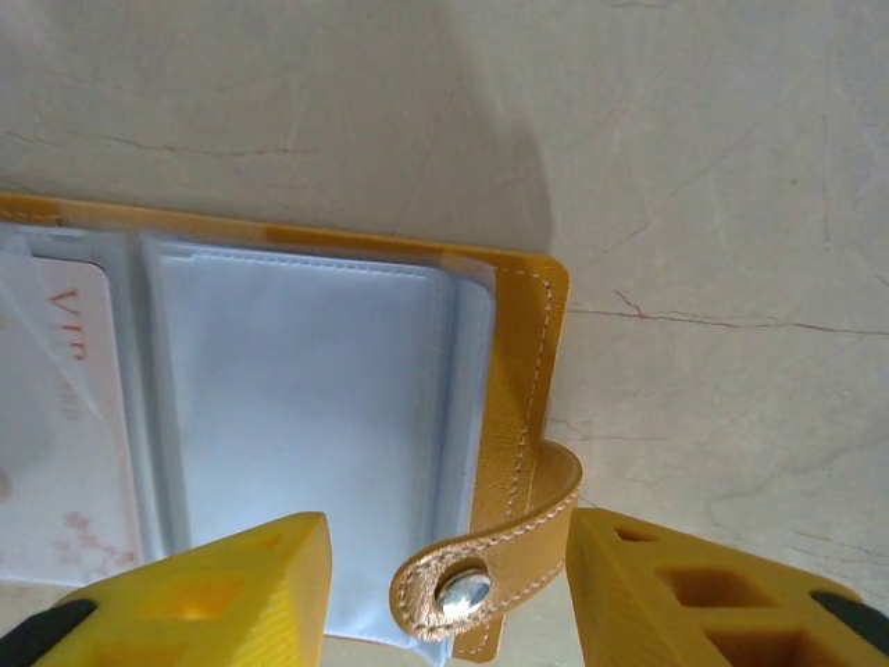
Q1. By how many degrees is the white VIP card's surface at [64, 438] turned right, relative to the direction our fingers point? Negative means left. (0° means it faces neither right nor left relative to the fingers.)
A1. -5

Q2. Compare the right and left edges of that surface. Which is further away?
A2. The left edge.

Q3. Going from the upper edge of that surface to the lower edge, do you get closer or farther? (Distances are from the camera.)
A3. Farther.

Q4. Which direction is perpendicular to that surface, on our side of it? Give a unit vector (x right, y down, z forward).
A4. [-0.08, 0.35, -0.93]

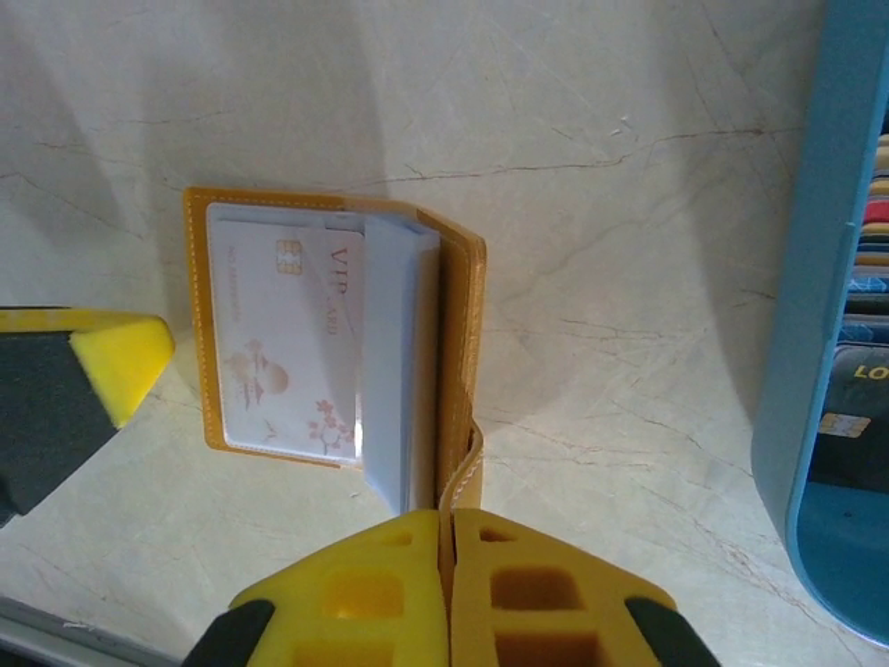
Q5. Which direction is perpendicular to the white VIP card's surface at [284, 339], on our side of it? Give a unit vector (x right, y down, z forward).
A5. [-0.22, 0.30, -0.93]

